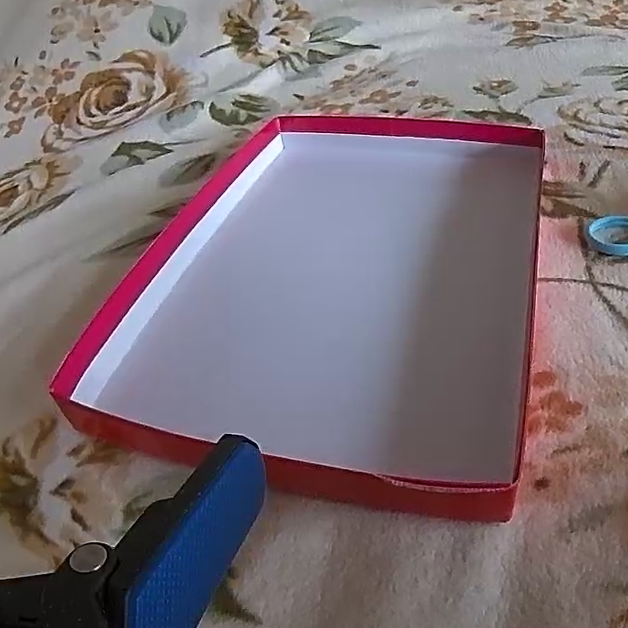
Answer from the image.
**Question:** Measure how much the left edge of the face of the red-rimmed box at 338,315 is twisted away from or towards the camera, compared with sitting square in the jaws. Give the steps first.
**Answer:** Normal (right, down, forward): [-0.19, -0.72, -0.67]
Line between the fingertips: [0.95, 0.02, -0.31]
Result: 1 degree towards the camera

